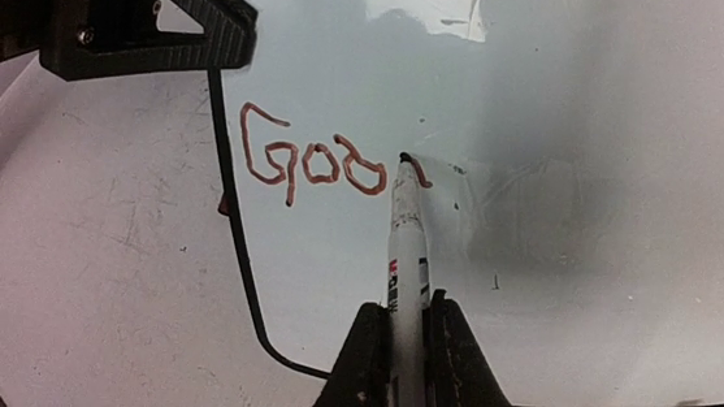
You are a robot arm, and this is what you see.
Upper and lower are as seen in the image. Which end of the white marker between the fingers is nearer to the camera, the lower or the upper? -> Lower
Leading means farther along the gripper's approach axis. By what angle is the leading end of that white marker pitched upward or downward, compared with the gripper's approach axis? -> Down by 2°
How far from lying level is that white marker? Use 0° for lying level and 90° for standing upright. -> 25°
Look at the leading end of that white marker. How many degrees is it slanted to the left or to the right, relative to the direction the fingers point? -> 0°
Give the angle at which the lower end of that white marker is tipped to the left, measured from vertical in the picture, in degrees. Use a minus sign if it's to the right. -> 0
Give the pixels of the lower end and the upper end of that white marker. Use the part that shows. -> (407, 406) and (406, 154)
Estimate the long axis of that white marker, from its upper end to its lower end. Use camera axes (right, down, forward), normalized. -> x=-0.08, y=0.61, z=-0.79
